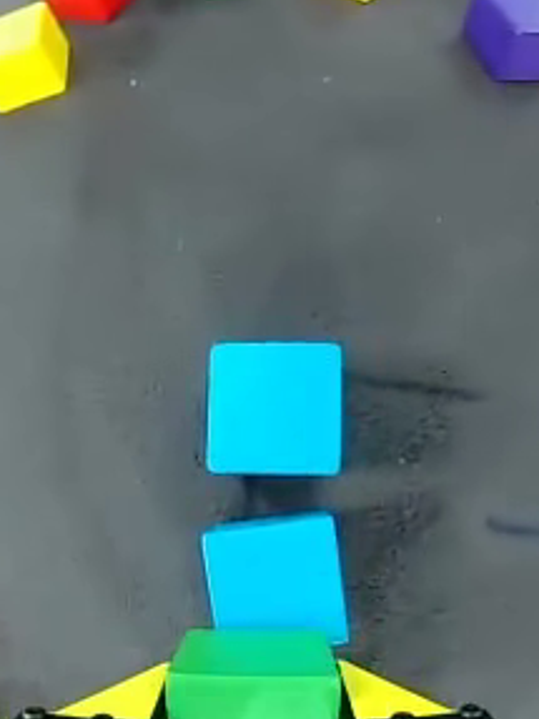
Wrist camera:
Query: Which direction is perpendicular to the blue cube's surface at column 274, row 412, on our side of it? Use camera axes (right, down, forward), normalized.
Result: (-0.07, -0.19, -0.98)
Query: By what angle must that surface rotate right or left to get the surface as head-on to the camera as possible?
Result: turn it 4° right
